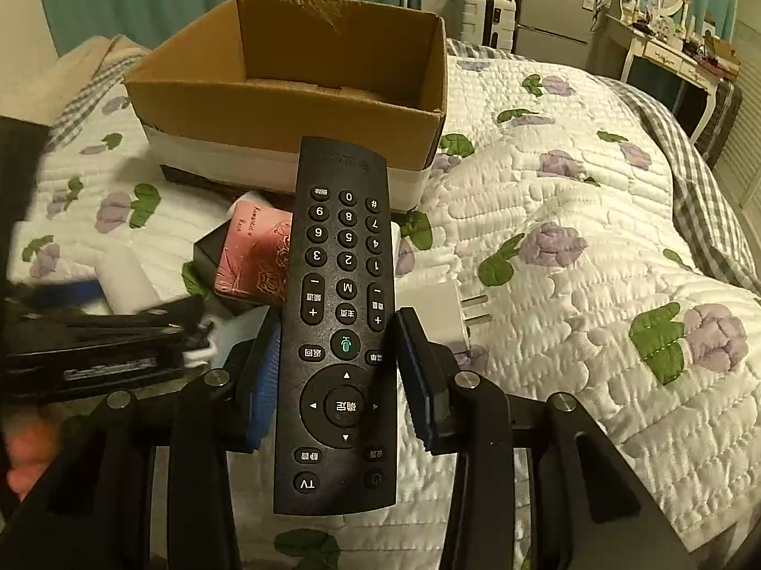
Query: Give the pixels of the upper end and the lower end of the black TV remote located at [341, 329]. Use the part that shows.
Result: [345, 137] and [336, 517]
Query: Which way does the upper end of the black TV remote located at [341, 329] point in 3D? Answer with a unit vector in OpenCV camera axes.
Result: [-0.03, -0.94, 0.33]
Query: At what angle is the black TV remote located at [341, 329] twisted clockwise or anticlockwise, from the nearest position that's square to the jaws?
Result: Clockwise by 2°.
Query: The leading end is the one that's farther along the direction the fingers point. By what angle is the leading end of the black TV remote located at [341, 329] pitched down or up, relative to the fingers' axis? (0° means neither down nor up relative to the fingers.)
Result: Up by 46°.
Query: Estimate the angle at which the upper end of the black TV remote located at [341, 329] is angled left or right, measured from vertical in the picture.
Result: Right by 1°.
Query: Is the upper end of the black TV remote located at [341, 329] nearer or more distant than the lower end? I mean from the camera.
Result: More distant.
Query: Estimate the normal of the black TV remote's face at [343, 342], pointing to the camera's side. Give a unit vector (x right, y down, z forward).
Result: [0.41, -0.31, -0.86]
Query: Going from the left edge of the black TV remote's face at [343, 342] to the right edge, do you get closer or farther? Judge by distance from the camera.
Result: Farther.
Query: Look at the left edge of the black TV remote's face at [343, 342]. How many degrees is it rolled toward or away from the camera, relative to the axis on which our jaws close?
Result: Toward the camera by 18°.
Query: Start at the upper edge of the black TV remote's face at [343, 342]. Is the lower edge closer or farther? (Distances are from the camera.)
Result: Closer.
